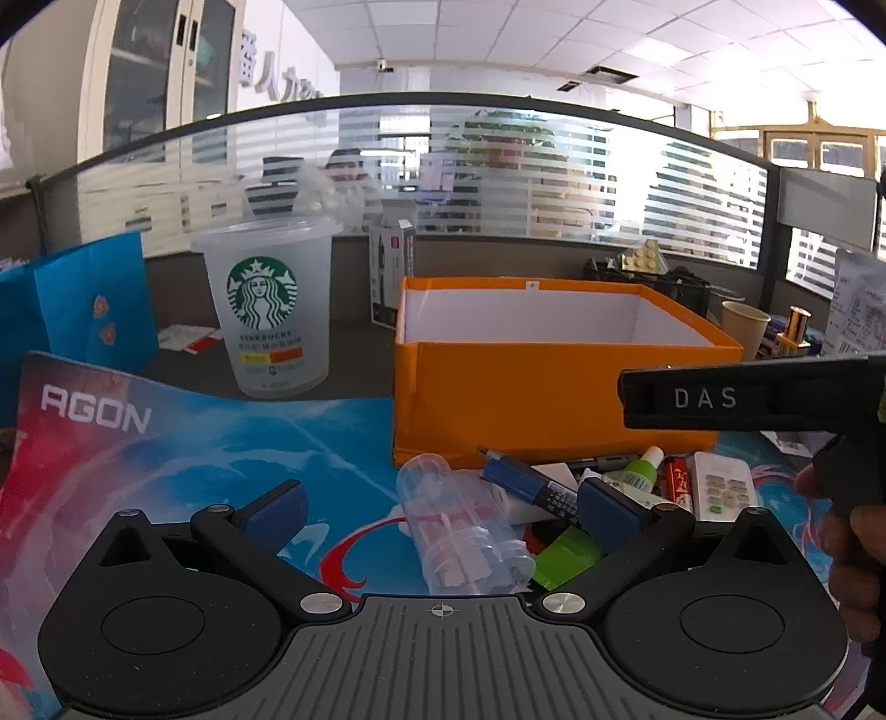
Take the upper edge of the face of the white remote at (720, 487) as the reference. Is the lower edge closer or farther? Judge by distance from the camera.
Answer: Closer.
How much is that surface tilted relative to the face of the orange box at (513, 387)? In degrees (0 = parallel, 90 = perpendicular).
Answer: 87 deg.
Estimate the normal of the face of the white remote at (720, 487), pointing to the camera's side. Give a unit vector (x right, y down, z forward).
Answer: (0.00, -0.91, -0.41)
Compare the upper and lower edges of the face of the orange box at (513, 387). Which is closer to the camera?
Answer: The upper edge.
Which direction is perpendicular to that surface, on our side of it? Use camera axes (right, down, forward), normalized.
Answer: (0.03, 0.36, -0.93)
